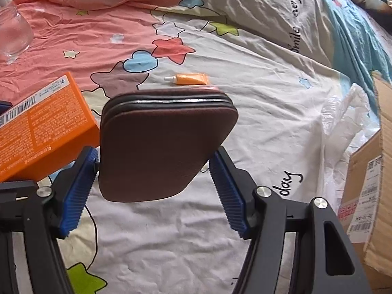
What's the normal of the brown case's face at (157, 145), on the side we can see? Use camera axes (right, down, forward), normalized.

(0.27, 0.80, -0.53)

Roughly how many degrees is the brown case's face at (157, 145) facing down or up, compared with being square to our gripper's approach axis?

26° down

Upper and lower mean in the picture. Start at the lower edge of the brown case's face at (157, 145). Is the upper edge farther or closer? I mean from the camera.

closer

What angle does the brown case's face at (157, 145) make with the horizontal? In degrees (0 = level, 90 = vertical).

79°

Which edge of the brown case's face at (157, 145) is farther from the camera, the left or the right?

right

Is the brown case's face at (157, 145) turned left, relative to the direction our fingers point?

no

